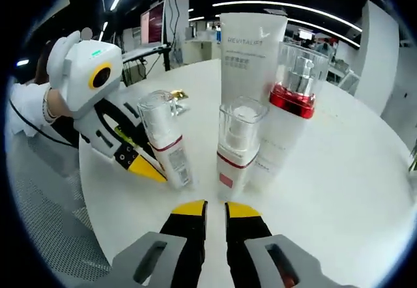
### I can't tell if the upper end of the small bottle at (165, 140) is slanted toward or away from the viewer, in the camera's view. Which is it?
toward the viewer

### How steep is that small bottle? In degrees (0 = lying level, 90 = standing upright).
85°

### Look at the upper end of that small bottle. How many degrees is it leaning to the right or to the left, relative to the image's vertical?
to the left by 20°

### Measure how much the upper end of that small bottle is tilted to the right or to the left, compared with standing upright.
to the left by 1°

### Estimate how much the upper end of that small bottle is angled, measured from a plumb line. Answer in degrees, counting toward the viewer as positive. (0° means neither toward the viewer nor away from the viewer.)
-5

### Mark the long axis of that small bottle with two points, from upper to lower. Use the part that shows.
(151, 92) and (184, 186)

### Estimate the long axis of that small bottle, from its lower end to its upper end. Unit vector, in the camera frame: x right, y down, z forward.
[-0.09, -0.74, -0.66]

